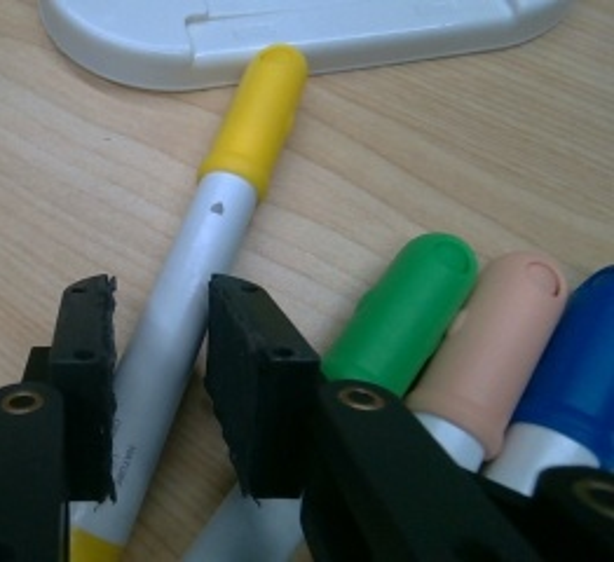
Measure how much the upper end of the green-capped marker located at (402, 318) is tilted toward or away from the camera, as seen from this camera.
31 degrees away

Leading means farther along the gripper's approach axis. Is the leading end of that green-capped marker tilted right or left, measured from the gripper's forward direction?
right

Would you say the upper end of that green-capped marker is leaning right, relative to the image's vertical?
yes

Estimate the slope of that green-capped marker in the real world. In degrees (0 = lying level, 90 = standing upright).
2 degrees

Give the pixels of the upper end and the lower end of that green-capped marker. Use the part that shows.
(461, 240) and (347, 391)

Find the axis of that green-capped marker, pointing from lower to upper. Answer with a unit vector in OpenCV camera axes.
(0.55, -0.70, 0.46)

